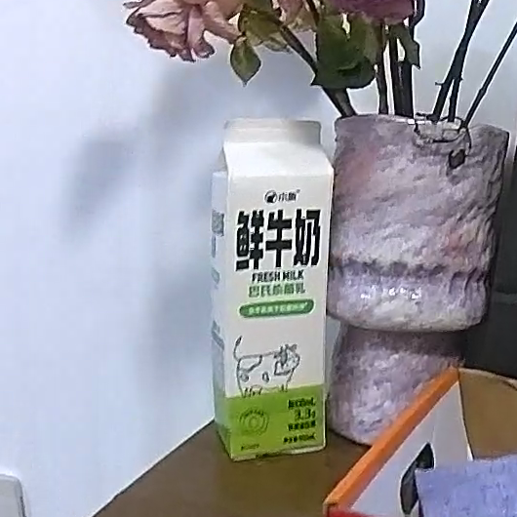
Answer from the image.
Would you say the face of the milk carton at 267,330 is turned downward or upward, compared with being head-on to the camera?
Downward.
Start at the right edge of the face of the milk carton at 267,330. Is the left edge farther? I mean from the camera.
No.
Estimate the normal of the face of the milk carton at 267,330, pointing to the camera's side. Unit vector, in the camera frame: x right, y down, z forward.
(0.20, 0.13, -0.97)
